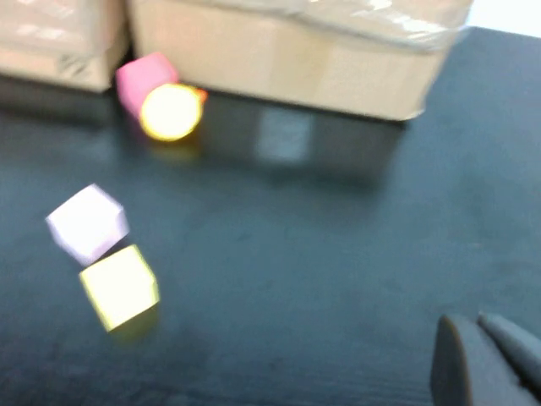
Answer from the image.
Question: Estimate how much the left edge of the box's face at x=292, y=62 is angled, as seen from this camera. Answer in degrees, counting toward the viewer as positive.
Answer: -10

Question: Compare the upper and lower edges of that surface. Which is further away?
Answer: the lower edge

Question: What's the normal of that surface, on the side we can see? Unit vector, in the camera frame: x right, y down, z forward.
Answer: (-0.16, 0.82, -0.55)

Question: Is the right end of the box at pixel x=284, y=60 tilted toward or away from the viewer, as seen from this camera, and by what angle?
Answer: toward the viewer by 2 deg

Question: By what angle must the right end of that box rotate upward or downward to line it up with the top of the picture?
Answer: turn it upward by 11 deg

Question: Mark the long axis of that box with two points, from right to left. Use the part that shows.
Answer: x=440, y=89 and x=126, y=29

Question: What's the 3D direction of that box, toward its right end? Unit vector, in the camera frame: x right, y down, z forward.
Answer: (0.98, 0.19, -0.01)

